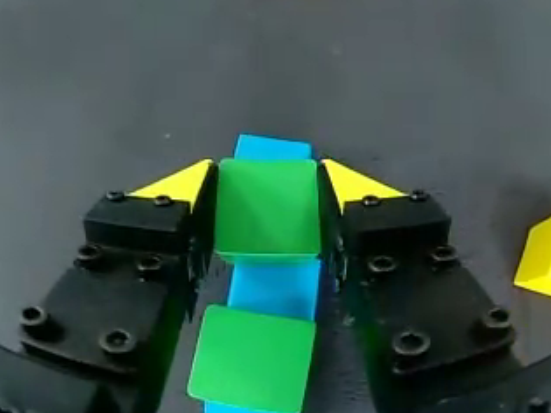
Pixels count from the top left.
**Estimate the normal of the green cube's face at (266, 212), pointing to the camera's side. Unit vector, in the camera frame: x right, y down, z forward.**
(-0.02, -0.28, -0.96)

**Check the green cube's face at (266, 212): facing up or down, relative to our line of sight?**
Up

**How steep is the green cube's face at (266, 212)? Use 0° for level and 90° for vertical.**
1 deg

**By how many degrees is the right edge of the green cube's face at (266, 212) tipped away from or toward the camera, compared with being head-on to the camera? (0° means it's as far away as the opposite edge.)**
3 deg toward the camera

